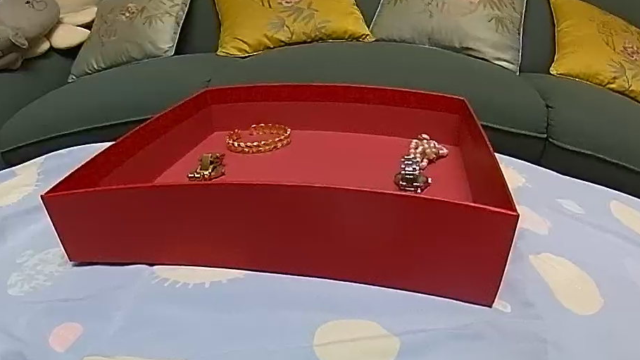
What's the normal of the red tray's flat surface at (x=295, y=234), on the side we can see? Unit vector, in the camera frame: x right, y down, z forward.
(-0.20, 0.40, -0.89)
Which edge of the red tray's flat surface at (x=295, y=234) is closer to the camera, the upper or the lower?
the upper edge
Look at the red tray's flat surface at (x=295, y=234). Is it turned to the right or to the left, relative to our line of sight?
left
